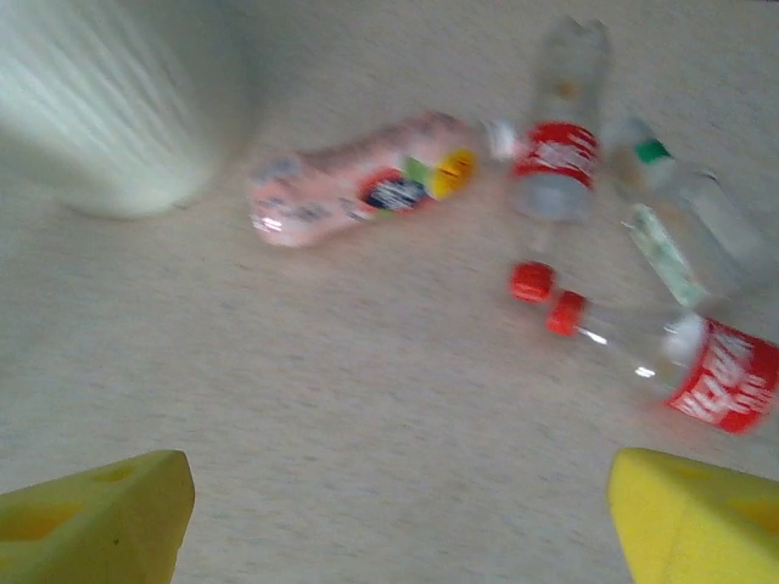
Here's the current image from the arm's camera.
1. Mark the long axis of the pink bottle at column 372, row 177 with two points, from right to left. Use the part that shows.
column 496, row 134 and column 251, row 220
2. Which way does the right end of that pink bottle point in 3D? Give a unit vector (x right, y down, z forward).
x=0.94, y=-0.33, z=0.00
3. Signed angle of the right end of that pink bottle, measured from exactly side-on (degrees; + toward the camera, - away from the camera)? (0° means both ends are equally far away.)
-3
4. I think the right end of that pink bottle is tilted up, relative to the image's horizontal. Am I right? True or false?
true
